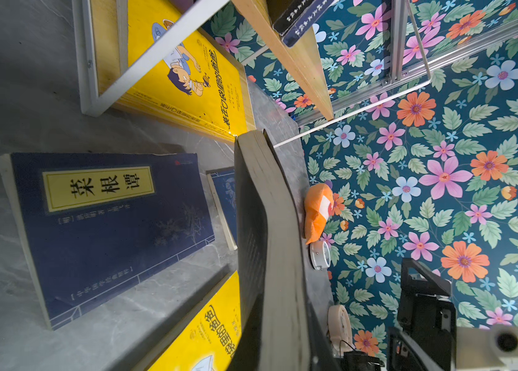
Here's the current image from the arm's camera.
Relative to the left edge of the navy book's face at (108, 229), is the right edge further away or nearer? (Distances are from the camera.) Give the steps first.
Normal (right, down, forward): [0.86, -0.12, -0.50]
Result: Further away

